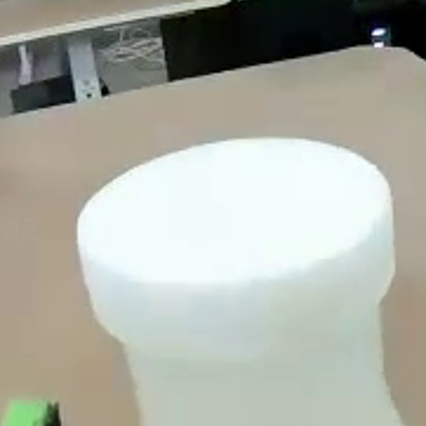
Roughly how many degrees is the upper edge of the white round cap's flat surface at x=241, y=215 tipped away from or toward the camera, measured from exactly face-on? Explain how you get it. Normal (right, down, forward): (-0.12, -0.87, -0.48)
Result: away by 61°
